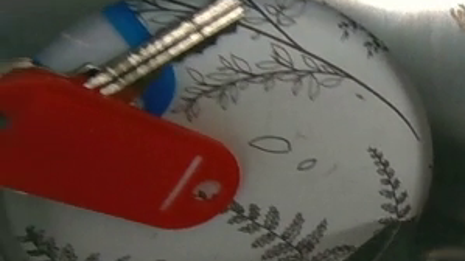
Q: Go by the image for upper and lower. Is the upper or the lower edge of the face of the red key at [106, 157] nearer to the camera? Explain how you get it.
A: Normal (right, down, forward): x=0.25, y=0.46, z=-0.85
Result: Upper.
